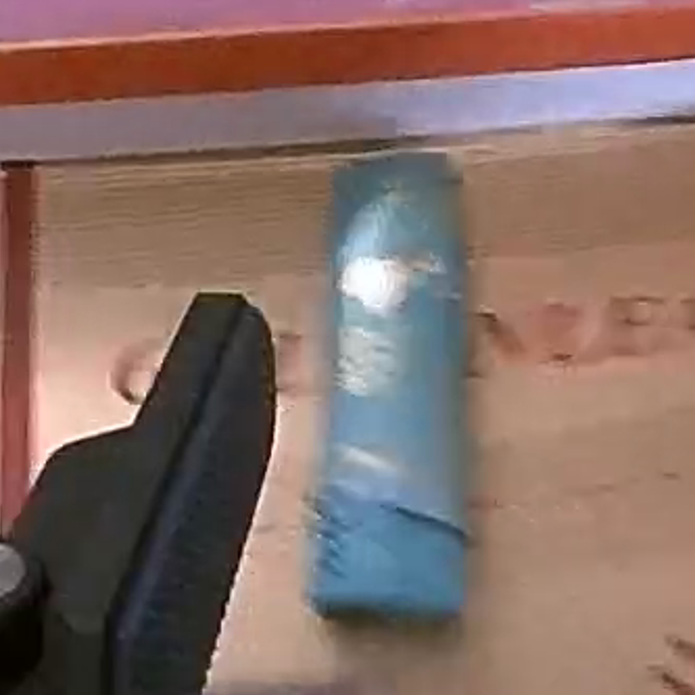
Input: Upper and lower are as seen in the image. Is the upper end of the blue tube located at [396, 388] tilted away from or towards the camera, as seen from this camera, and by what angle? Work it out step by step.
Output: Ends: upper [406, 152]; lower [387, 623]
Axis, lower to upper (right, down, forward): (0.06, -0.87, 0.49)
Result: 28 degrees away
